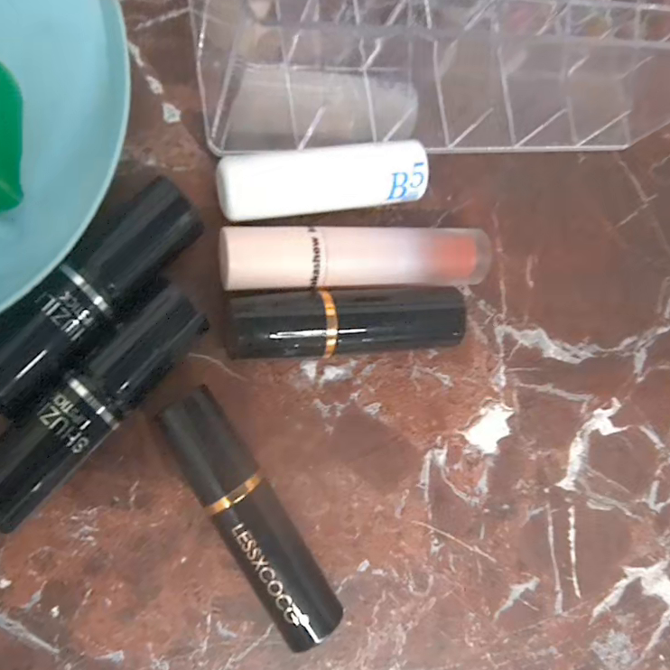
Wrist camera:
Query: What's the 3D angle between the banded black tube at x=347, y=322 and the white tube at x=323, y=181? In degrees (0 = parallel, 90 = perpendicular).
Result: 6 degrees
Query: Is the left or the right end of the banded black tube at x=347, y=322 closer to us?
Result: Left
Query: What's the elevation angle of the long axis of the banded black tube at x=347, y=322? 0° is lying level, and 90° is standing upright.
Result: 1 degree
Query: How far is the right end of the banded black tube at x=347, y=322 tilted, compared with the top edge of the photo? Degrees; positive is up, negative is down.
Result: 4
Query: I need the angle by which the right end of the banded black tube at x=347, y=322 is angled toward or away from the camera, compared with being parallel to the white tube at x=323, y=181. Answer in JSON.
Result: {"direction": "toward", "degrees": 1}
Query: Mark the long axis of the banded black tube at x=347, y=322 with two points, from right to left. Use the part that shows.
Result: x=467, y=313 and x=228, y=332
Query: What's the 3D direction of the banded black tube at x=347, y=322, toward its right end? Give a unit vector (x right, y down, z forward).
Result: x=0.95, y=-0.07, z=0.31
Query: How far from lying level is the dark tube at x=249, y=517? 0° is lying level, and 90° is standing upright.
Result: 1 degree
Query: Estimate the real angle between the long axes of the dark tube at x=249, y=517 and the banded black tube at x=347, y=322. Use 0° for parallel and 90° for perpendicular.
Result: 64 degrees
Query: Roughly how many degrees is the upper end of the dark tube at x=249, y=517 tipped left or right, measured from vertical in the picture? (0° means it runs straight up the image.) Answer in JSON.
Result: {"direction": "left", "degrees": 31}
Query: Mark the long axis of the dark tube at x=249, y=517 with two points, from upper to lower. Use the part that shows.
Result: x=177, y=398 and x=324, y=641
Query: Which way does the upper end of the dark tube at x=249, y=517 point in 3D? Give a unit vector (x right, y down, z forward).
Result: x=-0.52, y=-0.85, z=-0.05
